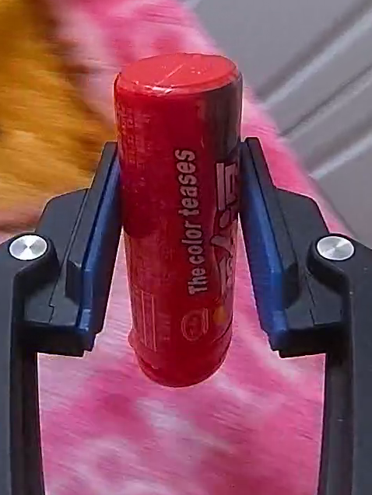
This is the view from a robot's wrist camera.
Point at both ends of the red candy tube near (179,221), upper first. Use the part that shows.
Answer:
(177,54) and (181,386)
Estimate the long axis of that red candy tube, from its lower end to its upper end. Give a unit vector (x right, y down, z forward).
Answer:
[0.00, -0.81, -0.58]
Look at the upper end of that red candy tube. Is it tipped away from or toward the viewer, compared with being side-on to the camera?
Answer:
toward
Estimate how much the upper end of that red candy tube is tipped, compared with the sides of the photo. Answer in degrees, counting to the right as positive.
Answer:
-1
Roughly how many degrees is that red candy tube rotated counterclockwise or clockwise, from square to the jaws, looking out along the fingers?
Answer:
CCW by 1 degree
